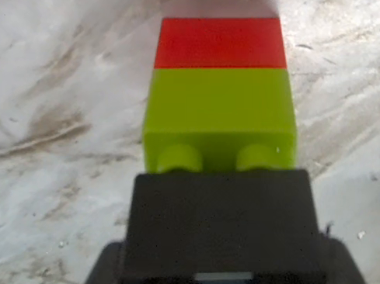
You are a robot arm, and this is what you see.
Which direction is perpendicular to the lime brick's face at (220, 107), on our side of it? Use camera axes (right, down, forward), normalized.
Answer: [-0.05, -0.71, -0.71]
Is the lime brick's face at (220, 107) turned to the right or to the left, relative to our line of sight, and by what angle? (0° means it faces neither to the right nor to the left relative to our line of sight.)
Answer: to the left by 1°
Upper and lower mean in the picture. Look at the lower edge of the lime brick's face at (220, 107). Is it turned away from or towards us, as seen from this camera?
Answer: towards us
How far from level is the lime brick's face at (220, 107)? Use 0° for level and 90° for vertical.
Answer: 90°
